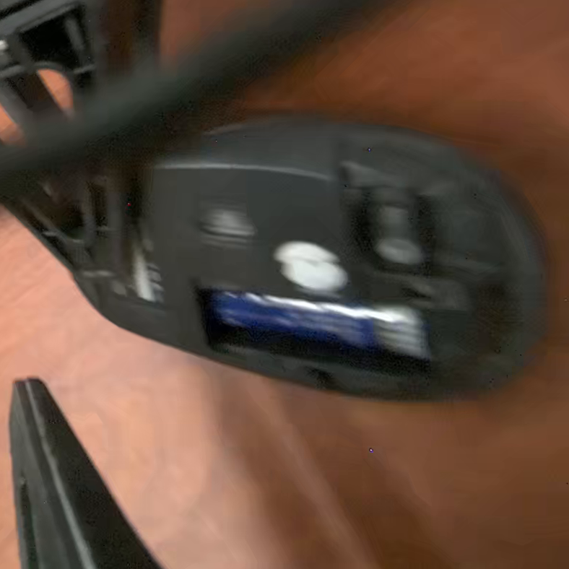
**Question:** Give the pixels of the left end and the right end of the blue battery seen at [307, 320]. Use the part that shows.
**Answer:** [210, 305] and [427, 338]

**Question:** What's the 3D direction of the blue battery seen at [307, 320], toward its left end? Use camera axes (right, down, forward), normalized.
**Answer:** x=-1.00, y=-0.04, z=0.04

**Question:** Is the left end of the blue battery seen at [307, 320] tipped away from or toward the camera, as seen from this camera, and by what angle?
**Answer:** 1 degree away.

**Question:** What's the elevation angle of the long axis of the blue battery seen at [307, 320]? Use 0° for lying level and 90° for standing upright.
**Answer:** 8 degrees.

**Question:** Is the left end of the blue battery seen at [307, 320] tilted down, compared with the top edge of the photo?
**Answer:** No.

